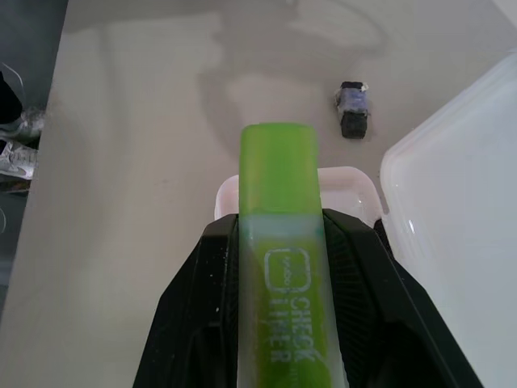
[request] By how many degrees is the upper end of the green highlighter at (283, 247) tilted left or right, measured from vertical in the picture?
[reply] left by 2 degrees
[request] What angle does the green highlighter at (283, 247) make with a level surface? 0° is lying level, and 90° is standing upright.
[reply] 5 degrees
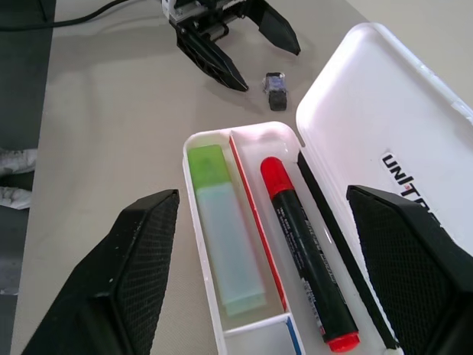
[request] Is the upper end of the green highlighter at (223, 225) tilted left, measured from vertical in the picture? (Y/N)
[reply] Y
